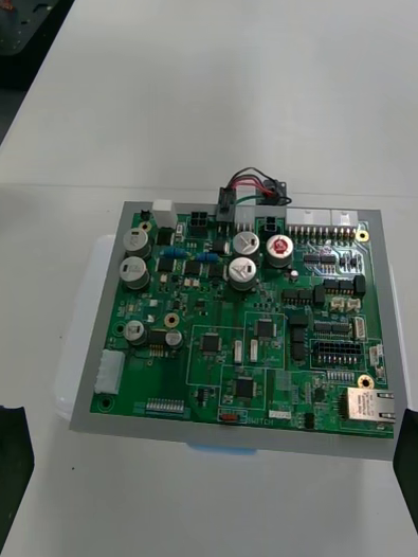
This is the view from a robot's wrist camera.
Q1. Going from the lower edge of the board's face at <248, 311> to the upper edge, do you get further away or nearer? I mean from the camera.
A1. further away

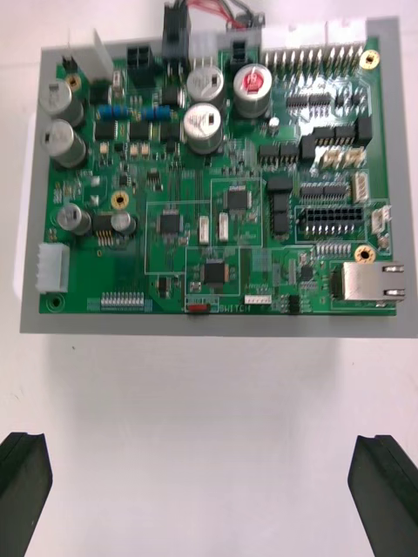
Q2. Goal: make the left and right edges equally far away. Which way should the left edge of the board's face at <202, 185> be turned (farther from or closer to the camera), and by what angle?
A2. turn it 8 deg closer to the camera

